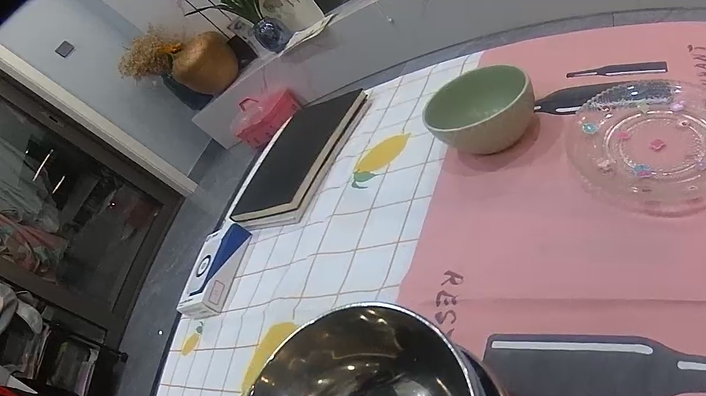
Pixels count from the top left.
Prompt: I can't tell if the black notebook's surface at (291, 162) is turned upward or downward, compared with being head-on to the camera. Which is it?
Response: up

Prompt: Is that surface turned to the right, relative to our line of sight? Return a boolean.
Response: false

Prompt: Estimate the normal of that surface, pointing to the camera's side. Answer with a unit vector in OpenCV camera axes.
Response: (-0.57, -0.61, -0.55)

